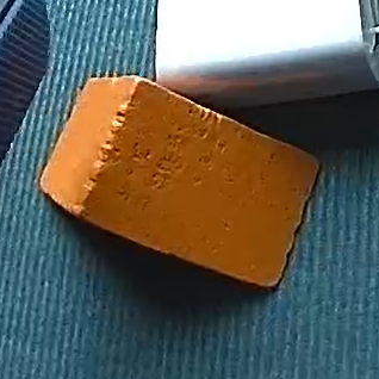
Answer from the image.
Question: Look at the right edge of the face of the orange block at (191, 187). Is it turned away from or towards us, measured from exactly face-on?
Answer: away from us

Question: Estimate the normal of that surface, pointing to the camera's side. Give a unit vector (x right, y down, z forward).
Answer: (0.34, 0.10, -0.94)

